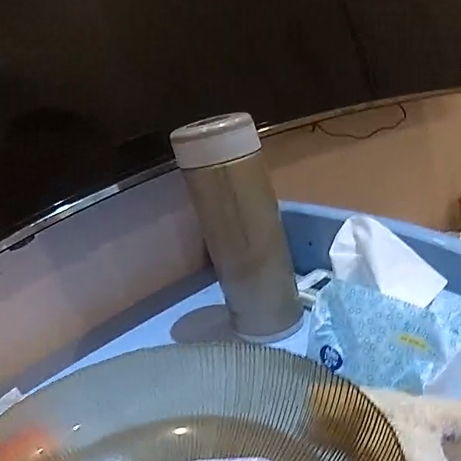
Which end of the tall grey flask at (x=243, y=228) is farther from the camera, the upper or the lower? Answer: lower
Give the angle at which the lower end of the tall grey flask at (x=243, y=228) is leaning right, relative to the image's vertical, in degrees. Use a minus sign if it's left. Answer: 15
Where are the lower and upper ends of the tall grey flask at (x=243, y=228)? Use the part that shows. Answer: (x=270, y=341) and (x=211, y=117)
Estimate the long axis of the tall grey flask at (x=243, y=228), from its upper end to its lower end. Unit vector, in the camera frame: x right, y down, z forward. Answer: [0.23, 0.91, 0.33]
